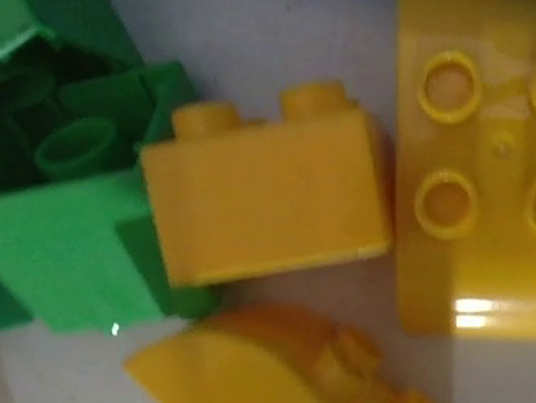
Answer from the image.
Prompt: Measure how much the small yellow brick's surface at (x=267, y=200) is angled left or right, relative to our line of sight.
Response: Left by 15°

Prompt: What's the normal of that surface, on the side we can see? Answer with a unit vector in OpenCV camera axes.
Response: x=-0.26, y=-0.02, z=-0.96

